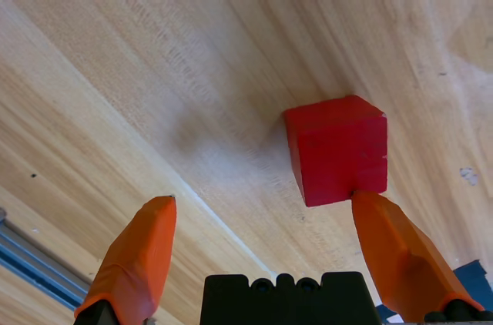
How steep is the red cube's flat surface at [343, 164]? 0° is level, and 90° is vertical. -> 2 degrees.
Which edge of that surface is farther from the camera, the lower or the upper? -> Lower.
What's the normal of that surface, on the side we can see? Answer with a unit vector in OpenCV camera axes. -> x=0.00, y=0.39, z=-0.92
